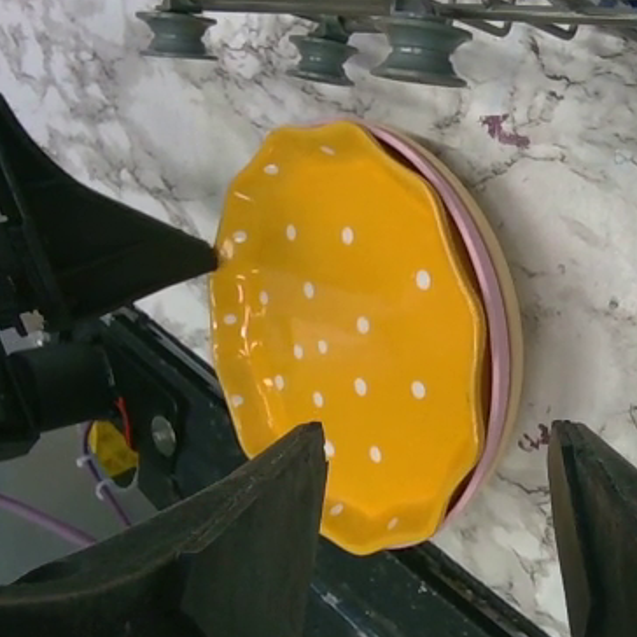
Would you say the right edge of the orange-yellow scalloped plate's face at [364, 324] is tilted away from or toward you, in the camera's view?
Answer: Toward.
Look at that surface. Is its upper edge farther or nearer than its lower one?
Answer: Nearer.
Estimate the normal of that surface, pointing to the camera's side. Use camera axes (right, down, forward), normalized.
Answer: (-0.78, 0.14, -0.61)
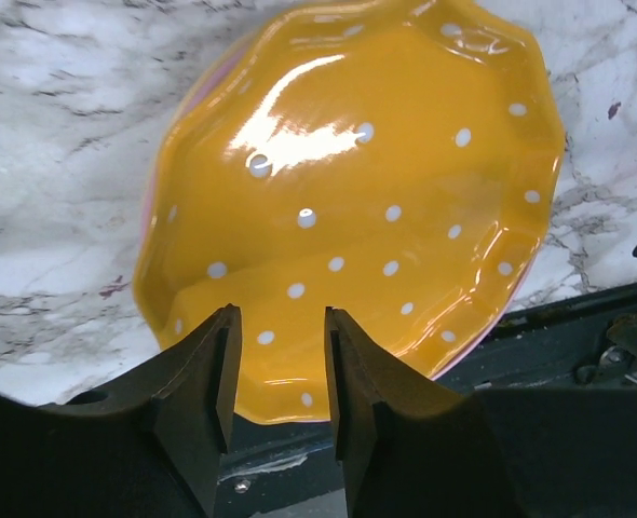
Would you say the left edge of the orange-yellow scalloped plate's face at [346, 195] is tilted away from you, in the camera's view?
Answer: No.
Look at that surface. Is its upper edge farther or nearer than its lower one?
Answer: Nearer.
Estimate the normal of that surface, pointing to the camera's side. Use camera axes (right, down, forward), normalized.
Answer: (0.40, 0.47, -0.78)
